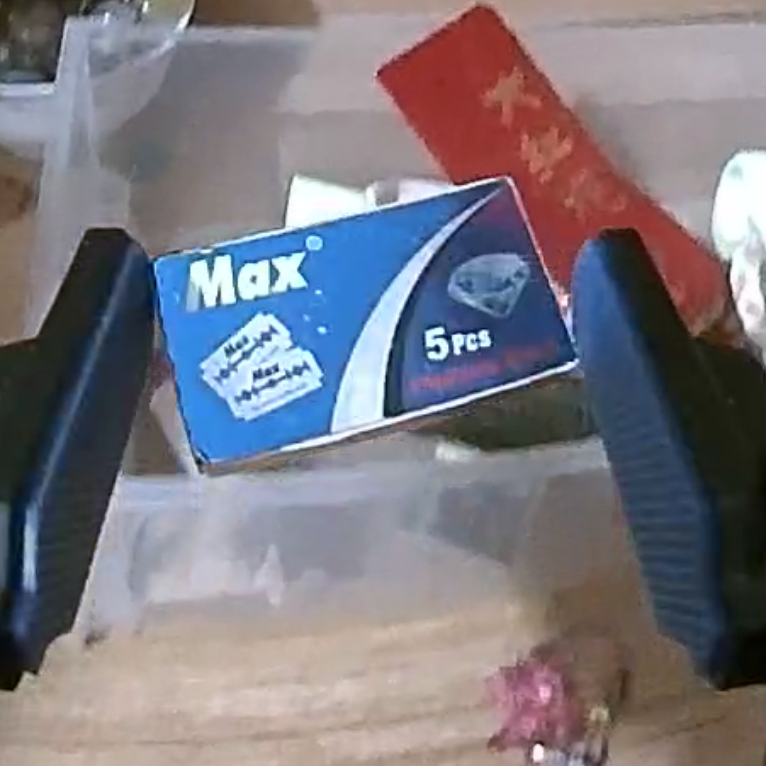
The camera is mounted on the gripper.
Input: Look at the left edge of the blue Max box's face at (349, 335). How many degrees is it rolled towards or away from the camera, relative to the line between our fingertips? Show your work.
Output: Normal (right, down, forward): (0.12, -0.28, -0.95)
Line between the fingertips: (1.00, 0.00, 0.03)
Result: Towards by 5 degrees.
